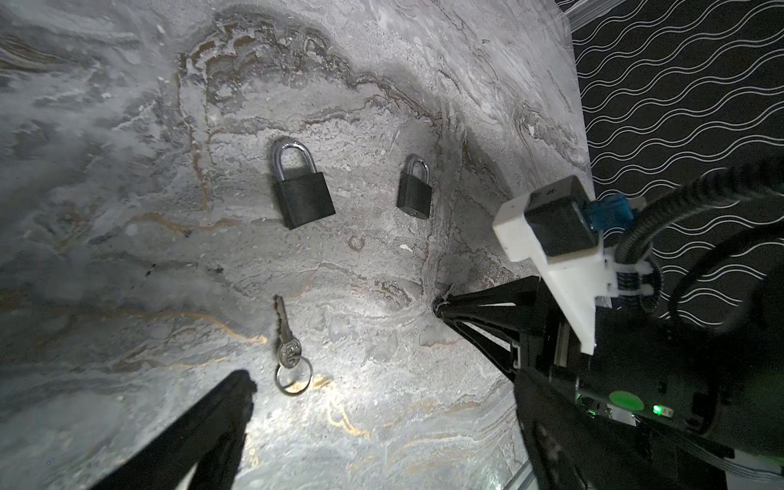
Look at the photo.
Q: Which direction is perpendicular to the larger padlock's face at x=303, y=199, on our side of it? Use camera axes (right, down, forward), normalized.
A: [0.65, -0.08, -0.76]
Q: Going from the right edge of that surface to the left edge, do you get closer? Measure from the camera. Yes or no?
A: yes
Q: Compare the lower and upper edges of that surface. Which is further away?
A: upper
